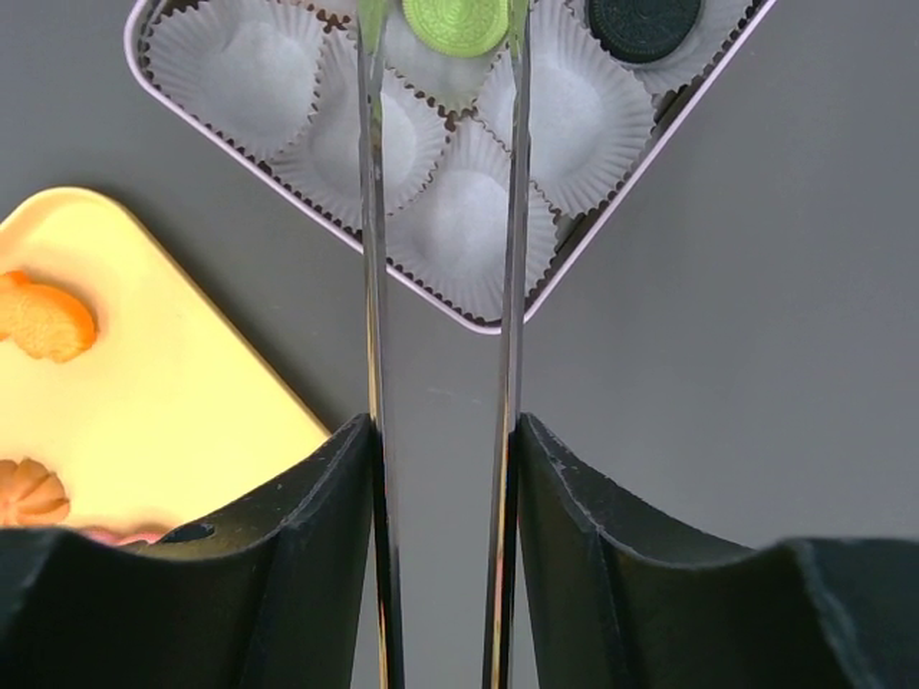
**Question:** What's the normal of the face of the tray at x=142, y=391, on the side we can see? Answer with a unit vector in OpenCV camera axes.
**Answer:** [0.00, 0.19, -0.98]

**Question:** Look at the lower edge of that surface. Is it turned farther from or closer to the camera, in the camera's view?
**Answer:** Farther

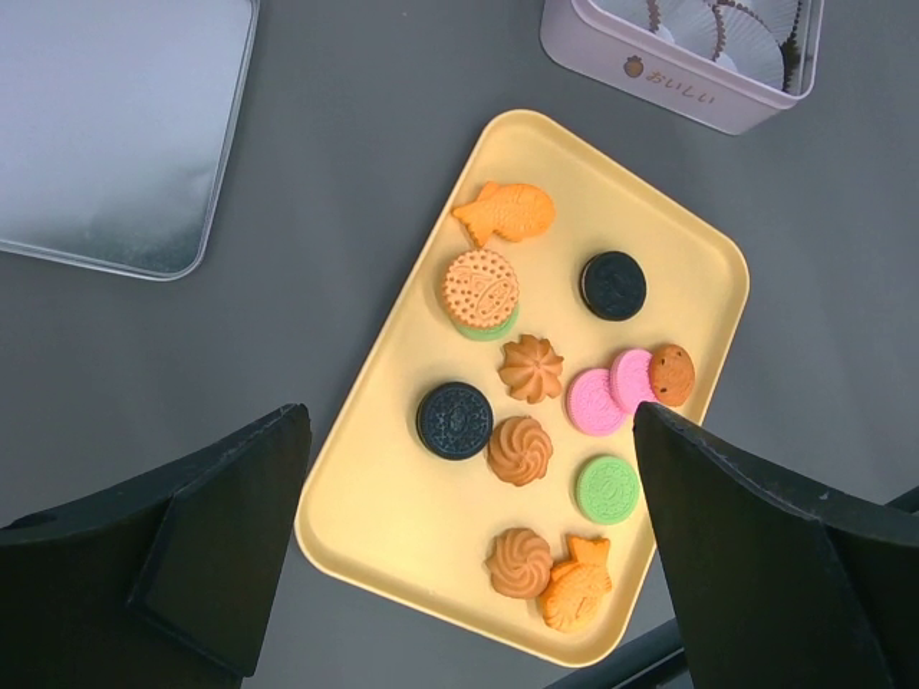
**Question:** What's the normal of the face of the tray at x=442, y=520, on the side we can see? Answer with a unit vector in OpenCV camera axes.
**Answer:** [0.28, -0.09, -0.96]

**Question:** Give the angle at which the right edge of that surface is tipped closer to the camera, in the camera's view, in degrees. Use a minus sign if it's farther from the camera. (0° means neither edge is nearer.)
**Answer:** -15

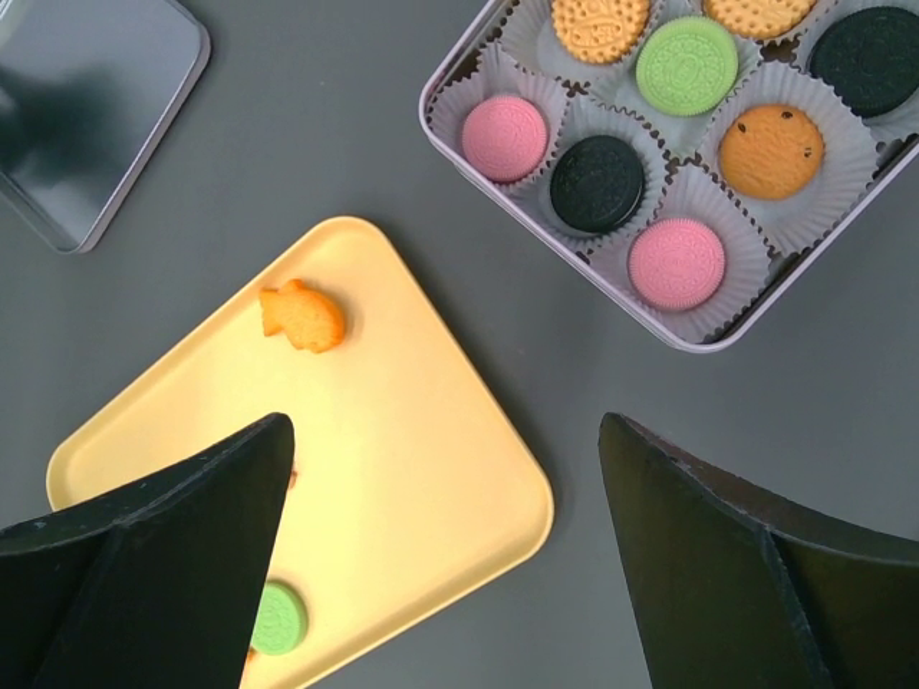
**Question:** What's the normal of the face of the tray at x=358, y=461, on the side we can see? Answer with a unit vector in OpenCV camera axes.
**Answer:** [-0.27, 0.01, -0.96]

